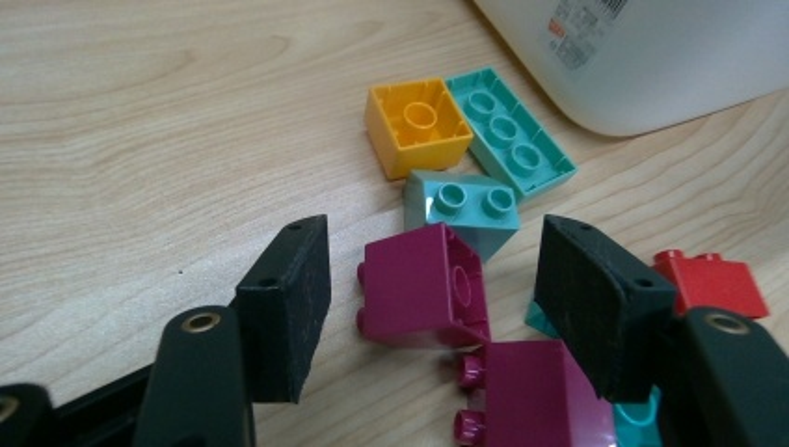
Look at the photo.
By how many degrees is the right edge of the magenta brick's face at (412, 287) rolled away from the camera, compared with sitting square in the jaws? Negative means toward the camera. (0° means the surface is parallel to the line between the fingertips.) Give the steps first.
Normal (right, down, forward): x=-0.51, y=-0.36, z=-0.78
Line between the fingertips: x=1.00, y=0.00, z=0.00
Result: -31
